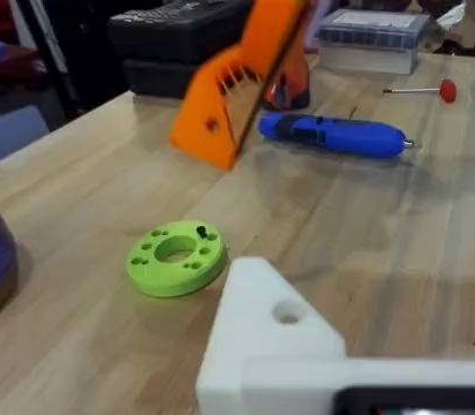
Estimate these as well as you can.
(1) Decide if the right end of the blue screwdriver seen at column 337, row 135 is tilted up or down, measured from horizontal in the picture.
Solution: Down.
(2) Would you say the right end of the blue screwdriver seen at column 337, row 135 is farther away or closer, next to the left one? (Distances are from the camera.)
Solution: Closer.
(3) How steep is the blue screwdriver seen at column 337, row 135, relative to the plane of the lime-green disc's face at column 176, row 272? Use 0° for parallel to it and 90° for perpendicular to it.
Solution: 1°.
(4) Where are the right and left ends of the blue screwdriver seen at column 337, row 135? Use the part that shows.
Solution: column 415, row 147 and column 259, row 122
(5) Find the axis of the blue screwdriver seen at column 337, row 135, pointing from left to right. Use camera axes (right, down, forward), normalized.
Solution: [0.83, 0.20, -0.52]
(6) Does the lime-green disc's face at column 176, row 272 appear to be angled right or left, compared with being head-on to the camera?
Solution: Left.
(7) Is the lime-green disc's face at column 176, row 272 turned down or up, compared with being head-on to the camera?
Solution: Up.
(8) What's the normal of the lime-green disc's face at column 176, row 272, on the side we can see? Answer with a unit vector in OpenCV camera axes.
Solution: [-0.17, -0.79, -0.59]
